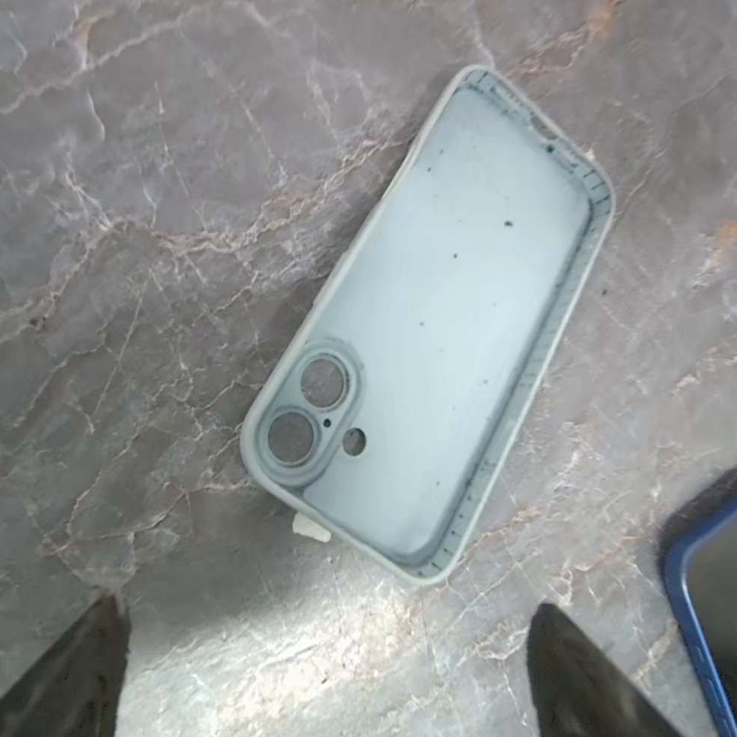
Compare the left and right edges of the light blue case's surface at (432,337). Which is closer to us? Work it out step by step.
Normal (right, down, forward): [0.36, -0.06, -0.93]
Result: The left edge
